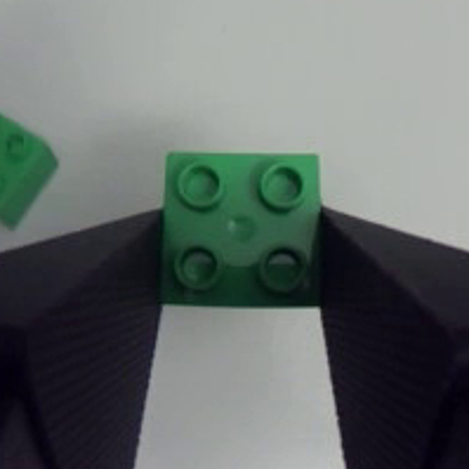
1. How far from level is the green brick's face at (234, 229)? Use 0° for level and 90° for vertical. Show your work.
Normal (right, down, forward): [-0.06, -0.06, -1.00]
Up: [0.04, -0.29, -0.96]
Result: 14°
